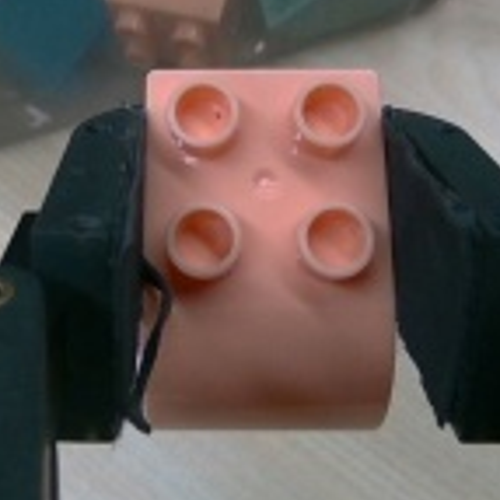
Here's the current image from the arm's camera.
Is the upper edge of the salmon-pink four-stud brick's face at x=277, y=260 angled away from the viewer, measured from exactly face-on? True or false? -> true
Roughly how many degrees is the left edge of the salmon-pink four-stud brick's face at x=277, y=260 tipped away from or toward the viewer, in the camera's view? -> toward the viewer by 3 degrees
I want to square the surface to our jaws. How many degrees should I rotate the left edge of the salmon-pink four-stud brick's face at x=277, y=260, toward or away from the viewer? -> turn it toward the viewer by 3 degrees
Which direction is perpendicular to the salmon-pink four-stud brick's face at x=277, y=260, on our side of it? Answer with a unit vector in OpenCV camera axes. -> [0.02, -0.25, -0.97]
